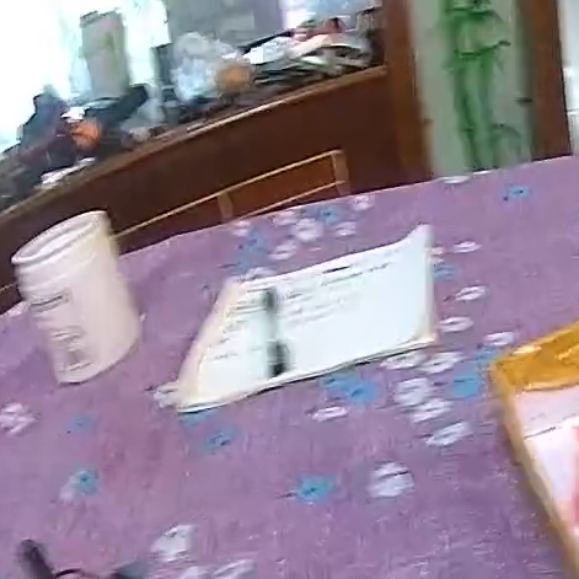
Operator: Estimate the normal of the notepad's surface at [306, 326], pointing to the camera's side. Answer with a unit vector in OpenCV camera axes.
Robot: (-0.31, -0.89, -0.33)
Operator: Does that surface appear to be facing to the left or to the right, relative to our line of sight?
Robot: to the left
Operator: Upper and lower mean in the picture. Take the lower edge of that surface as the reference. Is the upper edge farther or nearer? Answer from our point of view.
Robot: farther
